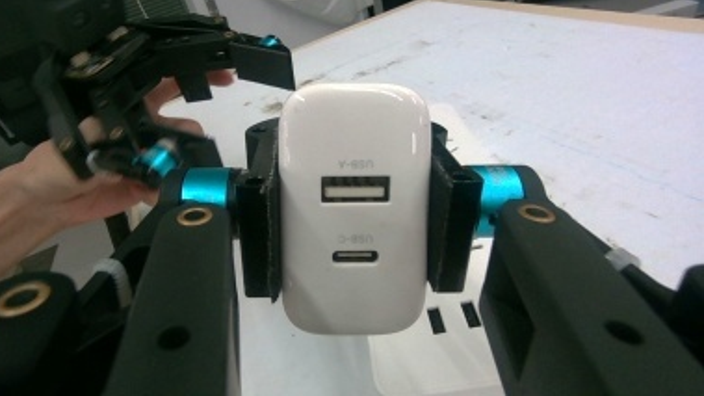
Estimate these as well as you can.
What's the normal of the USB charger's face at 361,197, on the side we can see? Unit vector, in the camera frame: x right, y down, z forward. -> x=0.07, y=0.18, z=-0.98
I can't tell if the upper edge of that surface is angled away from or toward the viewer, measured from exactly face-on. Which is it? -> toward
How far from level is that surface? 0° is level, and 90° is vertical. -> 64 degrees
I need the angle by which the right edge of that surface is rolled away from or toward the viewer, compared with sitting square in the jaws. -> 2 degrees toward
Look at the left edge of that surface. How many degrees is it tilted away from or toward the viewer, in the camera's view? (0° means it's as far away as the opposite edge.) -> 6 degrees toward
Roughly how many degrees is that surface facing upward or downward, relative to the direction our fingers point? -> 11 degrees up
